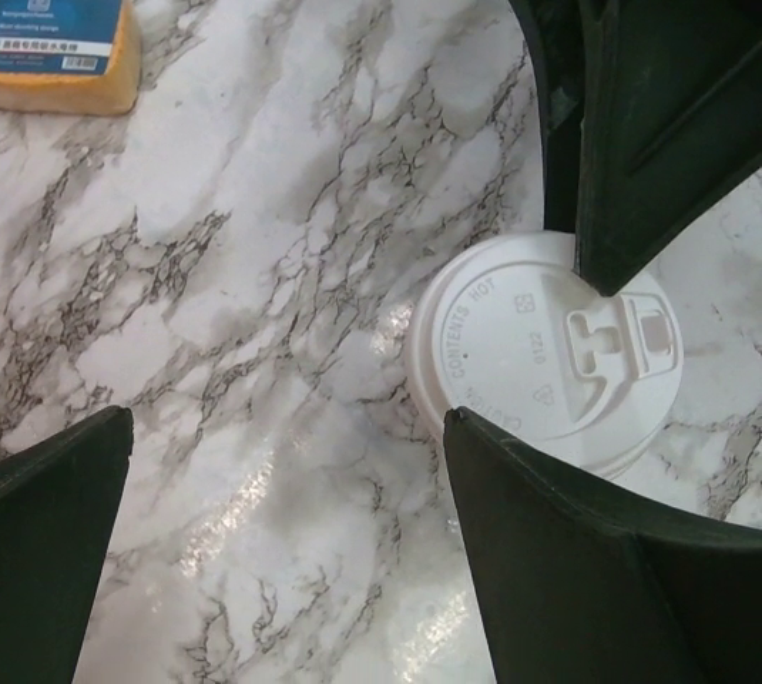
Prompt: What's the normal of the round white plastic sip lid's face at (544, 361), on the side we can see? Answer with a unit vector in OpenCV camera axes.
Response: x=0.04, y=-0.13, z=-0.99

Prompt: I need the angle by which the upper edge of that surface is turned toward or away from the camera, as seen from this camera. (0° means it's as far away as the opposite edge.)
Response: 6 degrees away.

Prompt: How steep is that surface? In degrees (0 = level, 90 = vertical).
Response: 4 degrees.

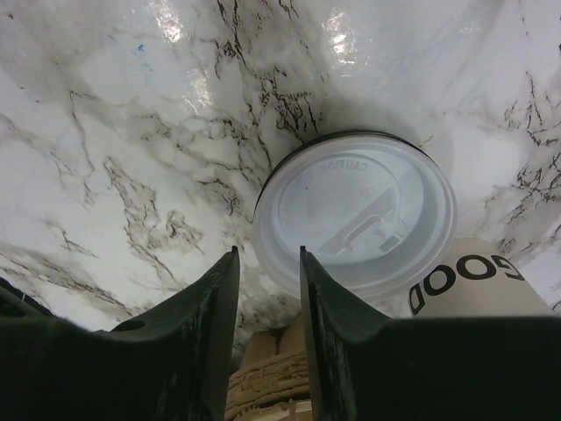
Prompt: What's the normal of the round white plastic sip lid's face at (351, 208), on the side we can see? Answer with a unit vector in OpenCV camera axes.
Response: x=0.01, y=0.57, z=-0.82

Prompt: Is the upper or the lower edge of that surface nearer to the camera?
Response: Upper.

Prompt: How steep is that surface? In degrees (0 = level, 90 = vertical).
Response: 7 degrees.

